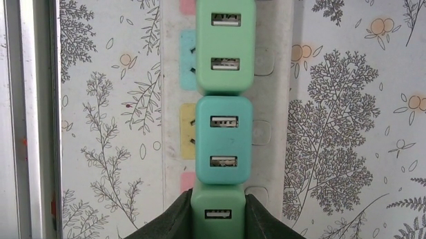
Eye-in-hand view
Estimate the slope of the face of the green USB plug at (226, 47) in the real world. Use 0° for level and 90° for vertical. 1 degree
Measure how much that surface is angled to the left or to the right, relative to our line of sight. To the right by 2 degrees
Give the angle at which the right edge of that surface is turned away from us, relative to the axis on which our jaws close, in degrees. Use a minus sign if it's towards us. 2
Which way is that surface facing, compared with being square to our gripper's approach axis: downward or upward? Upward
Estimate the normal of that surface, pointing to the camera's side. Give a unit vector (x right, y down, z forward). x=-0.01, y=0.01, z=-1.00
